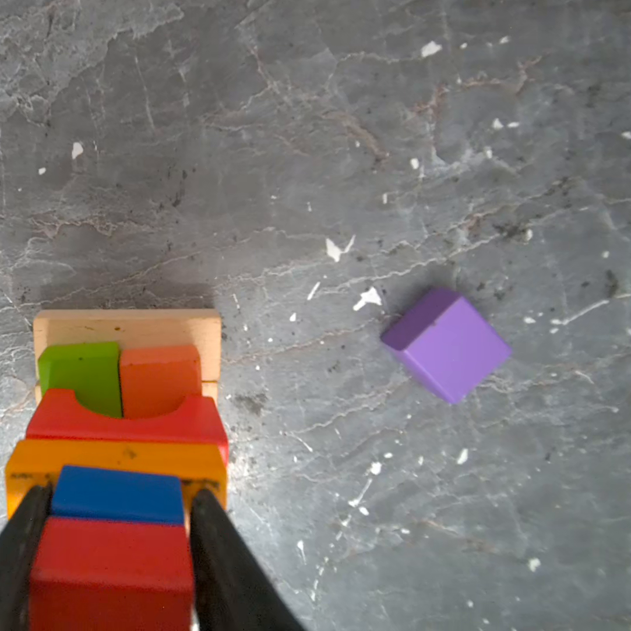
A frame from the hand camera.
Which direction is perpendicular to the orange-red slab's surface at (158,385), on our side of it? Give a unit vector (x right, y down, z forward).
[0.36, 0.17, -0.92]
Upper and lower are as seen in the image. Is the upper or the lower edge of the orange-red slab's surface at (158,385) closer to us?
upper
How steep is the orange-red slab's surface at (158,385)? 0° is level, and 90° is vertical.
5°
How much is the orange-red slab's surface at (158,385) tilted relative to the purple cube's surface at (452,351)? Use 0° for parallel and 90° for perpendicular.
5°
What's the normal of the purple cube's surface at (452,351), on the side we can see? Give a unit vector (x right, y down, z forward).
[0.37, 0.25, -0.89]
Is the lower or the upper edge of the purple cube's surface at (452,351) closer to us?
upper
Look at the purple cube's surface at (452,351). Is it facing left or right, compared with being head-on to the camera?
right
